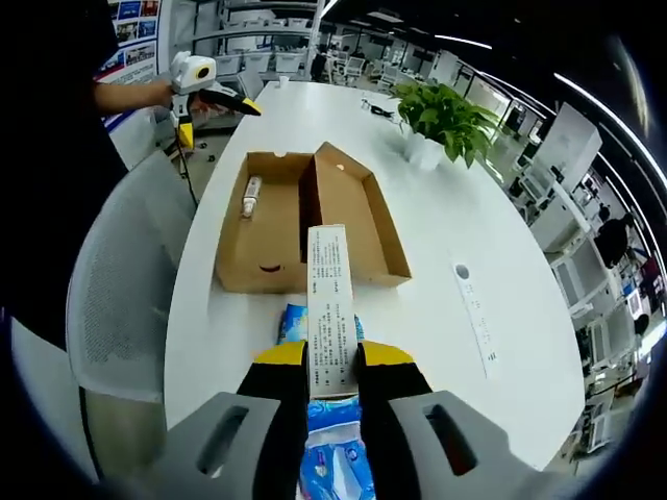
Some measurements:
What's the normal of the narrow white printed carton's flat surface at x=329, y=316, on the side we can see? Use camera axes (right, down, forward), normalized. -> (0.01, -0.60, -0.80)
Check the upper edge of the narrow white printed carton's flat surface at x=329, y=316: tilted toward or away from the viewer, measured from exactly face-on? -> Away from the viewer
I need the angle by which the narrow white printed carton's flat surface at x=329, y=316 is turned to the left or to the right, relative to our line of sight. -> To the left by 1°
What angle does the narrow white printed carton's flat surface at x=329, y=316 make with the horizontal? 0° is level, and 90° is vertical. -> 10°
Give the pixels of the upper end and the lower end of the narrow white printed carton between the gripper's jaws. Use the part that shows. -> x=326, y=224 and x=334, y=398
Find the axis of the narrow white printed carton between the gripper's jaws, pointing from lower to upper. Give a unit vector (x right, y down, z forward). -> (-0.05, -0.80, 0.59)
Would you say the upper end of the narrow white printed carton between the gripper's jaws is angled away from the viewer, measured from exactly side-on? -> Yes
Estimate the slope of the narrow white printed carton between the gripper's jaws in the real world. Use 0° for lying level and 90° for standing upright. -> 1°
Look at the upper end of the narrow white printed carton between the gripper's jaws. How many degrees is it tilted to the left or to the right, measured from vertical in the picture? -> To the left by 2°
